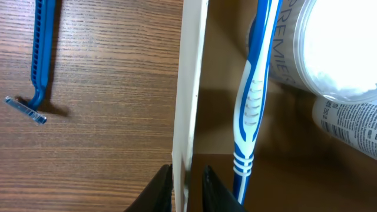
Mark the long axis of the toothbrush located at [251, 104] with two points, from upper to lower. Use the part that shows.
[267, 0] and [235, 202]
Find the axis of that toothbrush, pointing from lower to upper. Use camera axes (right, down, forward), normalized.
(0.08, -0.97, -0.22)
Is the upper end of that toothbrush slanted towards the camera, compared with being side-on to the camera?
yep
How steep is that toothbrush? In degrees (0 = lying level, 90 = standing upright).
3°
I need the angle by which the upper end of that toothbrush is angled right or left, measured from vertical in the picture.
9° right
